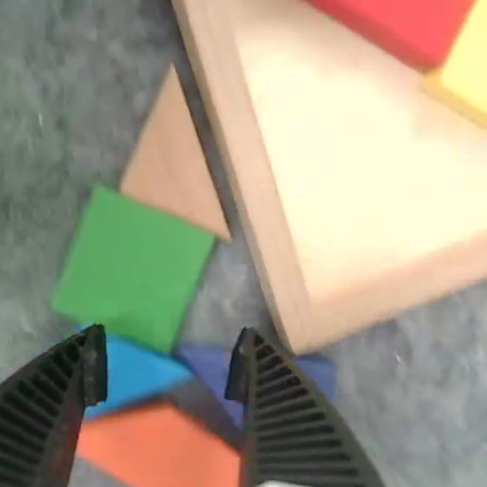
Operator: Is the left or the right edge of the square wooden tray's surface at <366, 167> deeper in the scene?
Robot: Right
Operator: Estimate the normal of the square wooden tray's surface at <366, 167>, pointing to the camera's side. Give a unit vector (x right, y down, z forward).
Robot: x=0.33, y=0.09, z=-0.94
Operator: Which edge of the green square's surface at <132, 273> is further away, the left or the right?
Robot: Right
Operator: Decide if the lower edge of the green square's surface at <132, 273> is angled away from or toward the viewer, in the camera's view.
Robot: Away
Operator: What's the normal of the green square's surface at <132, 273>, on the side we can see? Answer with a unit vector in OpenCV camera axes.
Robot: x=0.37, y=0.14, z=-0.92
